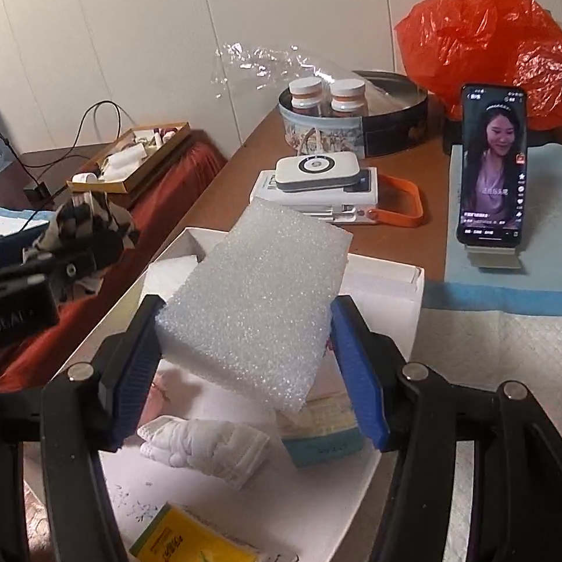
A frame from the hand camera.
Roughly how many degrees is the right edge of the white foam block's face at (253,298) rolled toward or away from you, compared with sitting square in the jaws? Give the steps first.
Normal (right, down, forward): [0.14, -0.67, -0.73]
Line between the fingertips: [1.00, -0.01, 0.09]
Result: 4 deg away from me
